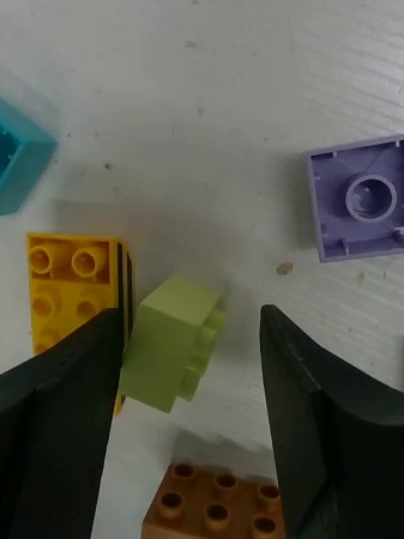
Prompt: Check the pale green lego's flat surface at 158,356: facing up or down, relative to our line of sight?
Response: down

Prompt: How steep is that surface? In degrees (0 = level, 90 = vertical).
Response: 3°

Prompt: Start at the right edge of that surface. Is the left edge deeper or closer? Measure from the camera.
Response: deeper

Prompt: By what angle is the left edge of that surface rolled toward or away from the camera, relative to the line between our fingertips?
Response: away by 10°

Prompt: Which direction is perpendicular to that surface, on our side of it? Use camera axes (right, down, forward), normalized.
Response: [-0.18, 0.22, -0.96]

